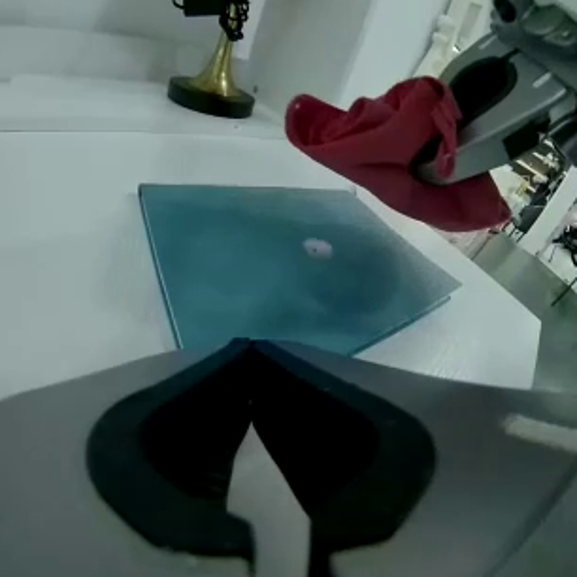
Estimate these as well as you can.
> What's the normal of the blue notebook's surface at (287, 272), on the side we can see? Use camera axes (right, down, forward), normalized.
x=0.37, y=-0.65, z=-0.67
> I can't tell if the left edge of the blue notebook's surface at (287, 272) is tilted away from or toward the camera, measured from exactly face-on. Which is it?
toward the camera
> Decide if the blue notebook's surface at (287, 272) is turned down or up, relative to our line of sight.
up
